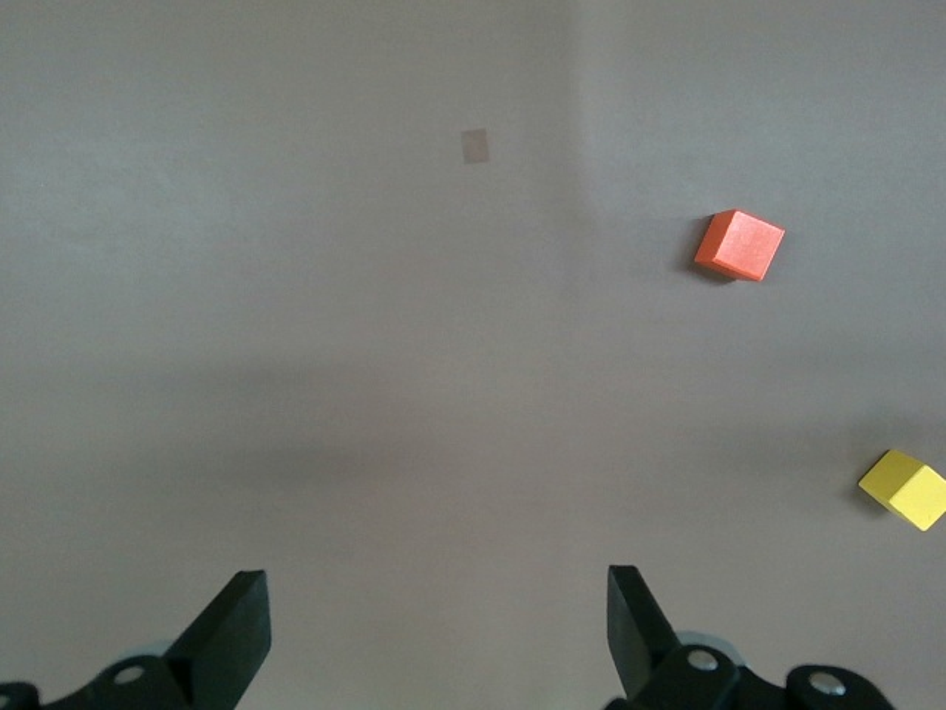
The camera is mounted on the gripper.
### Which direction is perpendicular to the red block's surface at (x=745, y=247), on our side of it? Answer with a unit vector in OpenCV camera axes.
(-0.04, 0.16, -0.99)

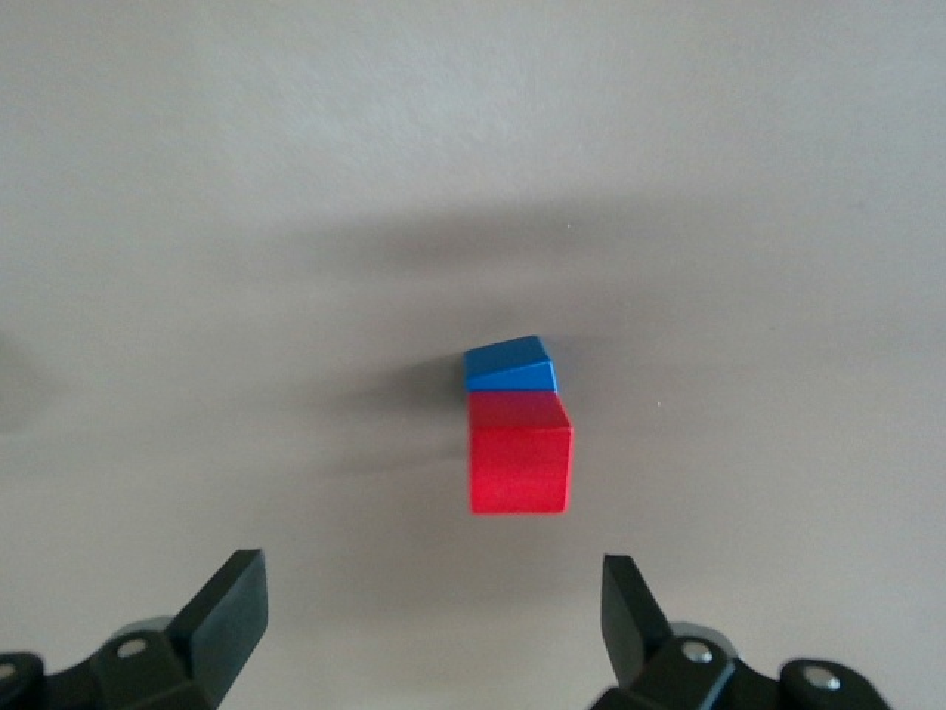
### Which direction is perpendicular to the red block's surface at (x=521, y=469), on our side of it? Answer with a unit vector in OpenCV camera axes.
(0.05, 0.29, -0.95)

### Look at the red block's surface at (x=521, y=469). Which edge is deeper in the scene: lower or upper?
The lower edge.

